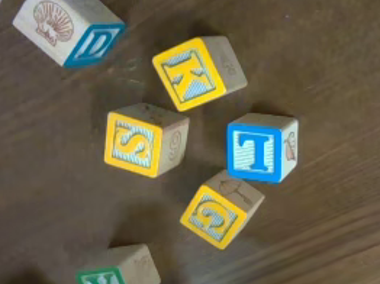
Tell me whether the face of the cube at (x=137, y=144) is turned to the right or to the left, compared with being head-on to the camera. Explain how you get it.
Normal (right, down, forward): x=-0.47, y=0.26, z=-0.85
Result: left
